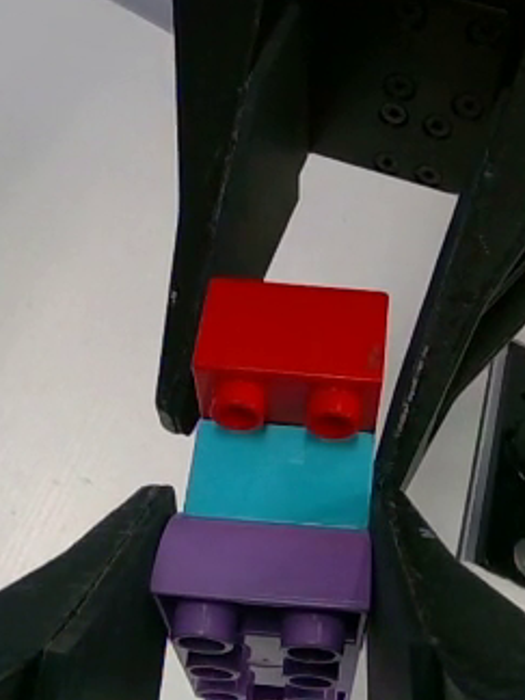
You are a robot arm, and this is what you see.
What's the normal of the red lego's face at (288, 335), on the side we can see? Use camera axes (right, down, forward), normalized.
x=-0.04, y=-0.56, z=-0.83
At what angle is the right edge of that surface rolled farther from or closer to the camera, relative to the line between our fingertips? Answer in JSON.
{"direction": "none", "degrees": 0}
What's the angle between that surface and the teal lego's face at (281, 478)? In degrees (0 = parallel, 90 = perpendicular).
9 degrees
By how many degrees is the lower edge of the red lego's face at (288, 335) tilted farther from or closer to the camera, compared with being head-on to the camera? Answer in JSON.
{"direction": "closer", "degrees": 35}
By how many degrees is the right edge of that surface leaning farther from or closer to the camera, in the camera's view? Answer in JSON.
{"direction": "closer", "degrees": 1}
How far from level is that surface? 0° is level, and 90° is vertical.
24 degrees
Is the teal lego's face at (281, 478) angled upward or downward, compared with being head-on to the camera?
up
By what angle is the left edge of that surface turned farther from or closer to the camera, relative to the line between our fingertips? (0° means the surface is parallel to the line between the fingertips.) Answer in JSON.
{"direction": "none", "degrees": 0}
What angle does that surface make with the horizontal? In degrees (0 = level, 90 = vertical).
26 degrees
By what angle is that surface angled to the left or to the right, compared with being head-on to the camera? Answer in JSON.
{"direction": "left", "degrees": 1}
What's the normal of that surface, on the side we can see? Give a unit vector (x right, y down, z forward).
x=-0.03, y=-0.41, z=-0.91
